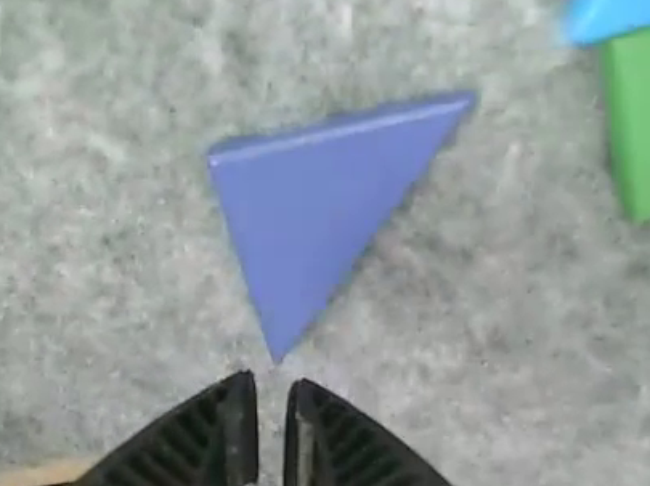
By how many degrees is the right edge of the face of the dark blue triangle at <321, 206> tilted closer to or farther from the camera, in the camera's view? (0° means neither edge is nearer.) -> Farther by 7 degrees
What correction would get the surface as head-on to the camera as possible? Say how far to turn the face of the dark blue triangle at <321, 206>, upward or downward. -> Turn it up by 26 degrees
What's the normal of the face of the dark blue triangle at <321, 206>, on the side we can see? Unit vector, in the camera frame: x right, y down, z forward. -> x=0.11, y=0.48, z=-0.87
